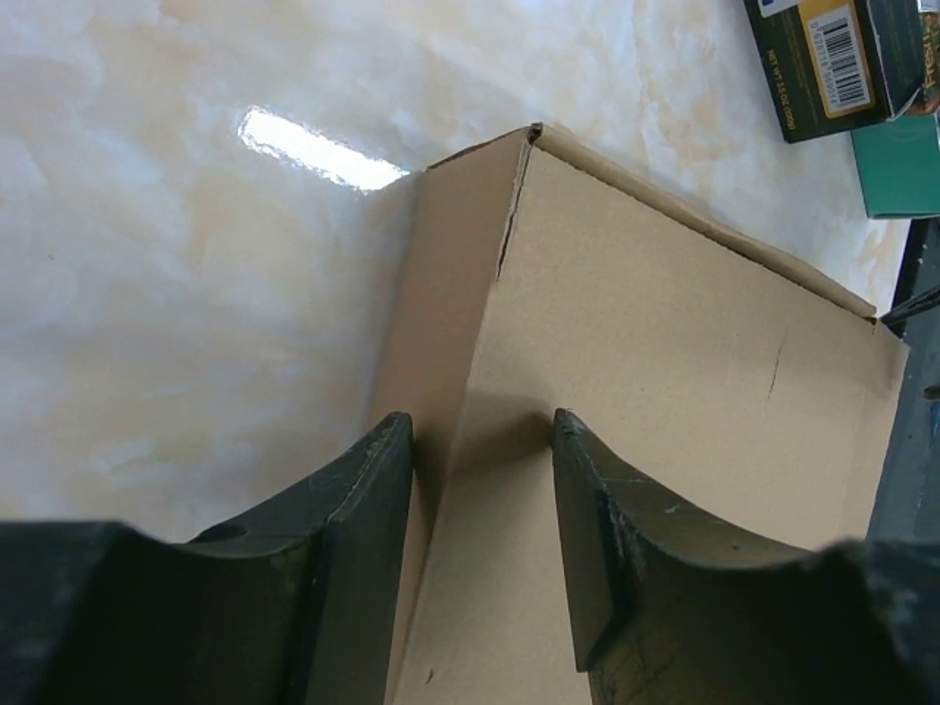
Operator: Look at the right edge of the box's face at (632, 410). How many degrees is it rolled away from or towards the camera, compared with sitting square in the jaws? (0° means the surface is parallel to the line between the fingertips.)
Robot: 32 degrees away
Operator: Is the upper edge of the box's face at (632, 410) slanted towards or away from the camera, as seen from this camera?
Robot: towards
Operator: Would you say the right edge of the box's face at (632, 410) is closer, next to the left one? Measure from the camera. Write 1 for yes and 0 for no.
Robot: 0
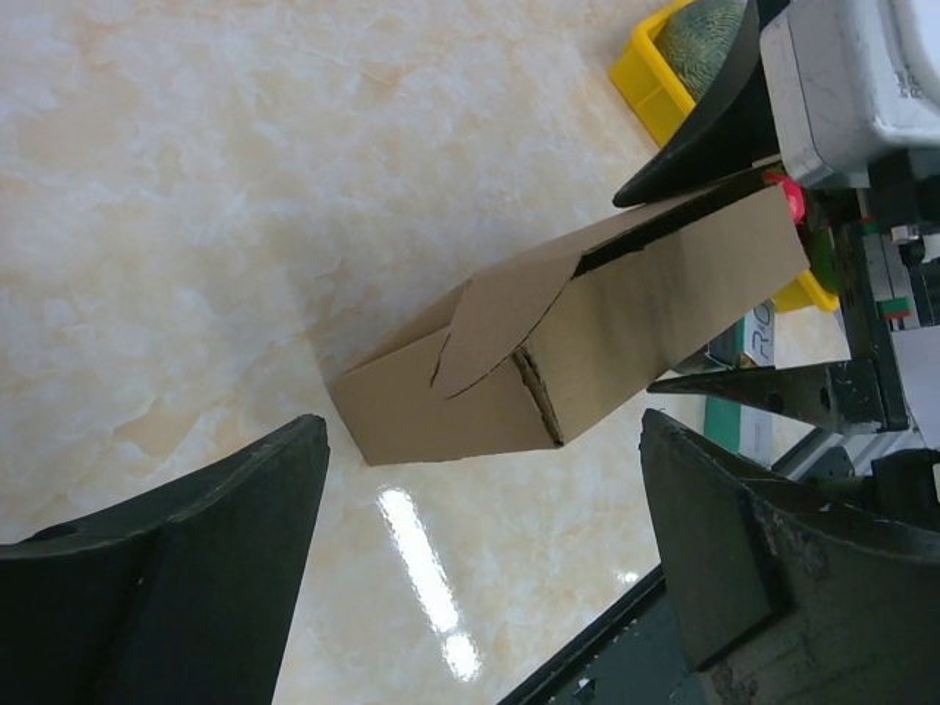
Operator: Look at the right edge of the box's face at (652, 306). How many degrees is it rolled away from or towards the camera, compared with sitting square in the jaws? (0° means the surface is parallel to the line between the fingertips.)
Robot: 38 degrees away
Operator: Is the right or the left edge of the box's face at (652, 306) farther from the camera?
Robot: right
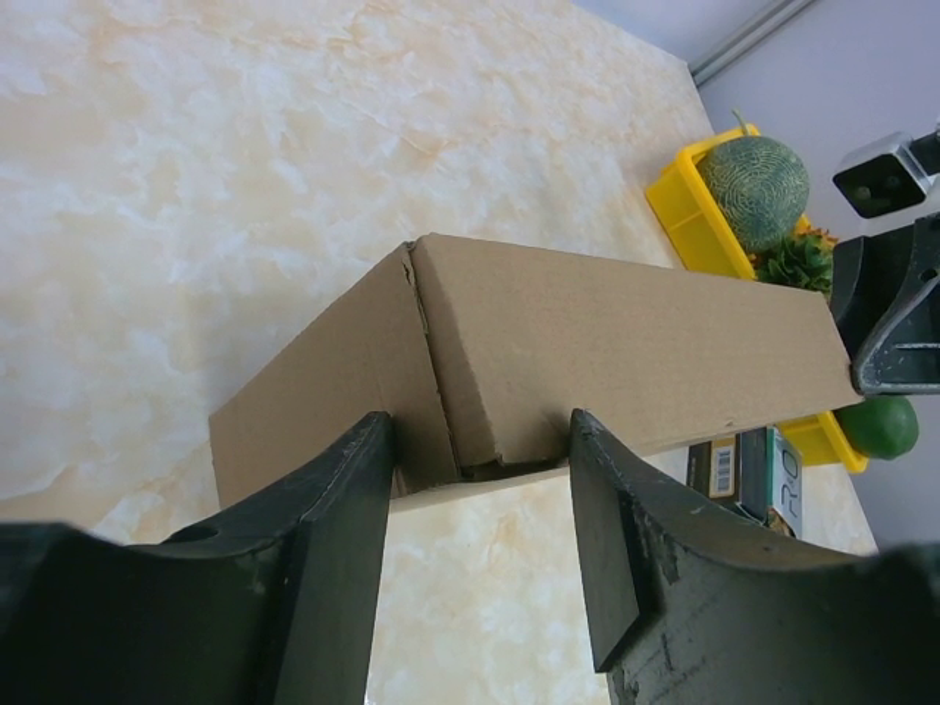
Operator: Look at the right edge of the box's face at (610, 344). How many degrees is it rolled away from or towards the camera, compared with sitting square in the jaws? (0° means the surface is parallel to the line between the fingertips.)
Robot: 38 degrees away
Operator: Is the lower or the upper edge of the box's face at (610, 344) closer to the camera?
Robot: lower
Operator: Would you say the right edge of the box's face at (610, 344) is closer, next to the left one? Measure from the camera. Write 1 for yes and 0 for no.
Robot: 0
